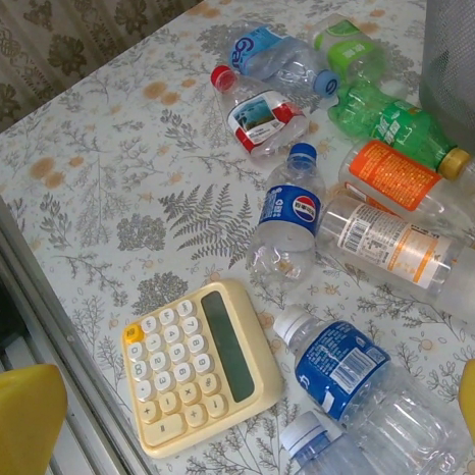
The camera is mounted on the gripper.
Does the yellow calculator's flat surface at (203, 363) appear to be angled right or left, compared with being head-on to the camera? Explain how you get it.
Normal (right, down, forward): x=-0.23, y=-0.51, z=-0.83
Result: left
